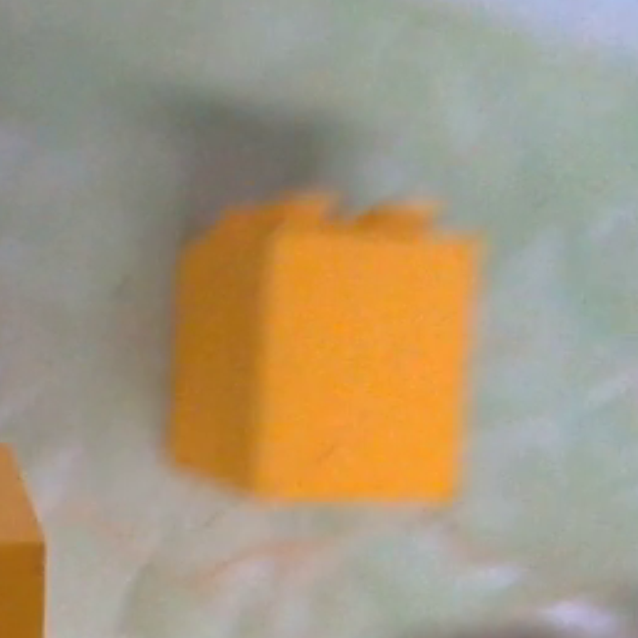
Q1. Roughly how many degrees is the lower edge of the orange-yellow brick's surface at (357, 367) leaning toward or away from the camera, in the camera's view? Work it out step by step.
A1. Normal (right, down, forward): x=0.50, y=0.01, z=-0.87
Result: 3° away

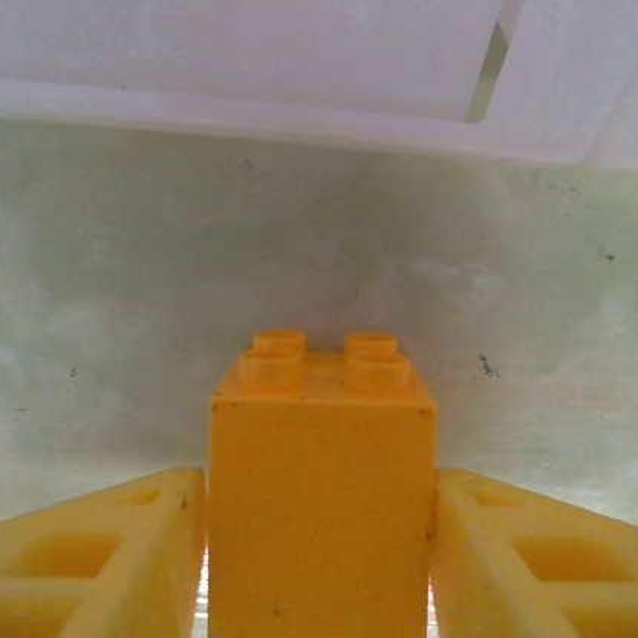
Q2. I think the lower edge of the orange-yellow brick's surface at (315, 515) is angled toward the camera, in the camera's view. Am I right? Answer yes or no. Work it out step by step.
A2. Normal (right, down, forward): x=-0.03, y=0.13, z=-0.99
Result: no

